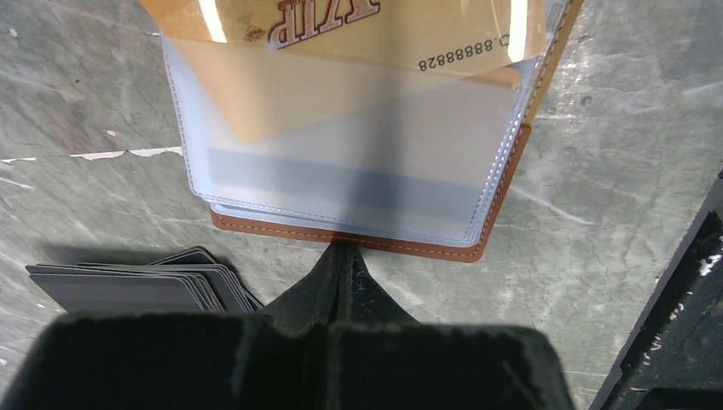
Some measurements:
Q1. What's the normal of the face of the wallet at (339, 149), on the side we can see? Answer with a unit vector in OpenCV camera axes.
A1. [-0.12, 0.60, -0.79]

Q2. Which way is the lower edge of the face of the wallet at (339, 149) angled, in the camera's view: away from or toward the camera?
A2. away from the camera

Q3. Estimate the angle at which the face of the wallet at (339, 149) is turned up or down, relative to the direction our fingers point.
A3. 13° up

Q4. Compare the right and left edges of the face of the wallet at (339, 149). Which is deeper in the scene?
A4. the left edge

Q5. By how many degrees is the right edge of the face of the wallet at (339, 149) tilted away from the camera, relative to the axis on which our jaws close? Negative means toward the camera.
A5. -7

